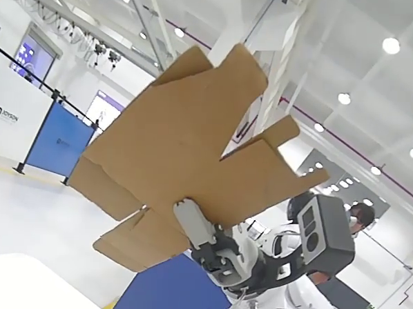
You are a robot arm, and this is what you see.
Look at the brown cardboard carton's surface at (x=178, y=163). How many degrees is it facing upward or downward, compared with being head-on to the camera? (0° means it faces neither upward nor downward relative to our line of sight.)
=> 36° down.
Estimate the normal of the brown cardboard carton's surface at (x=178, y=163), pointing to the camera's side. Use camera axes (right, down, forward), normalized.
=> [-0.06, 0.57, -0.82]
